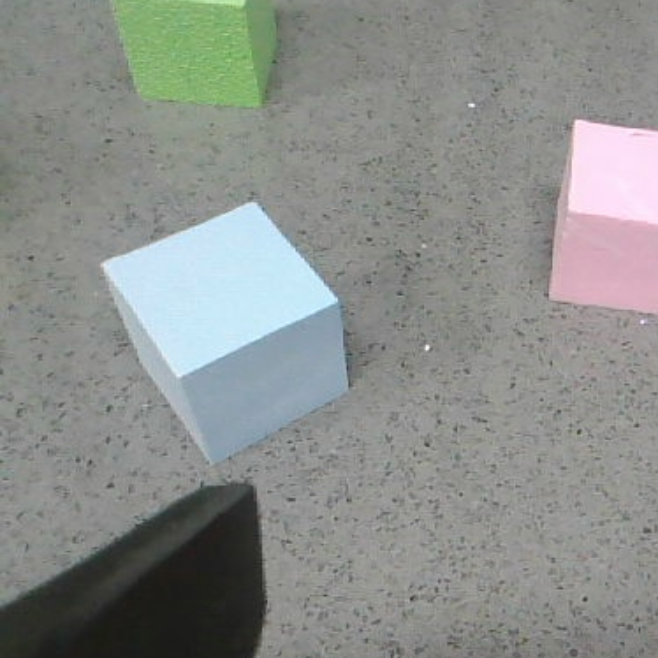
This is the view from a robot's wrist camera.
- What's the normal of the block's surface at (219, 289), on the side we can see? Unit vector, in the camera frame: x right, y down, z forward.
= [-0.07, -0.61, -0.79]
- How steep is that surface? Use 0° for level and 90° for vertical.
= 0 degrees.
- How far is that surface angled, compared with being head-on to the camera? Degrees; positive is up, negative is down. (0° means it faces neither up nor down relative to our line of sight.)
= 40
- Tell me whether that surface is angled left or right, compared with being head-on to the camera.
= Left.
